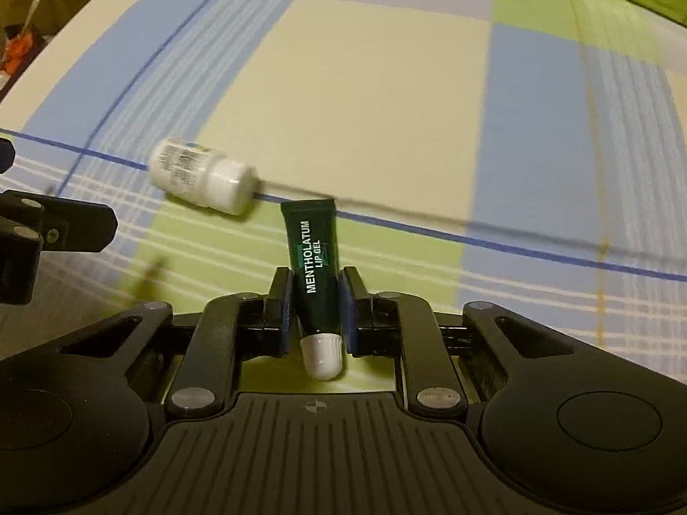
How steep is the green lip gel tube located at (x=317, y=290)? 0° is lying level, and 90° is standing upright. 9°
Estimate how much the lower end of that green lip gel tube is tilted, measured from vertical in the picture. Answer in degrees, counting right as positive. 5
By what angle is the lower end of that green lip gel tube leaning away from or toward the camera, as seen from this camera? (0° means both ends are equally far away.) 11° toward the camera
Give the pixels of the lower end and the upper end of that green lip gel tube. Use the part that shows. (x=325, y=379) and (x=309, y=199)
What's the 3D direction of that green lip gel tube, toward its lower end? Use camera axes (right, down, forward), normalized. (0.11, 0.96, -0.25)
